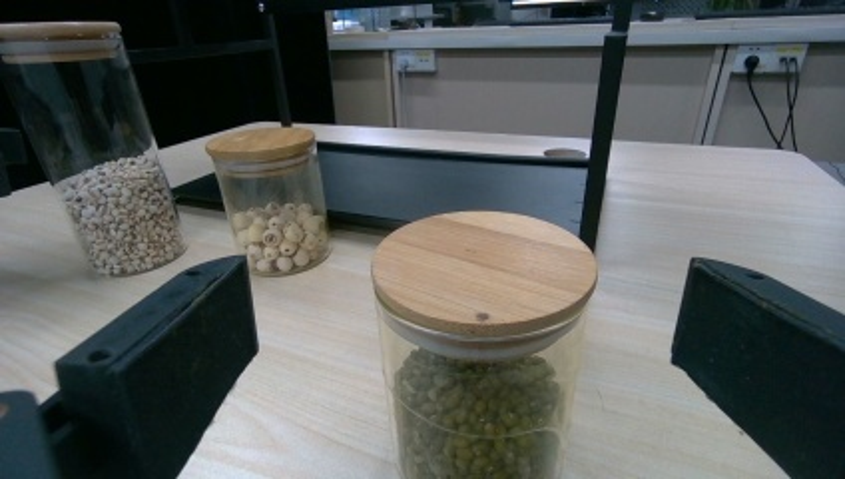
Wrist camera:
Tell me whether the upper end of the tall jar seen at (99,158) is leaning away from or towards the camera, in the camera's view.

Towards.

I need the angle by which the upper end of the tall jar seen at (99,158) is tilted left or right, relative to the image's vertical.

19° left.

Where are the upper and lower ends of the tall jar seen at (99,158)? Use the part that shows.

(51,21) and (138,273)

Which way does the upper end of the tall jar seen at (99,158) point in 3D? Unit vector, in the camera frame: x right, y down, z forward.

[-0.03, -0.91, -0.41]

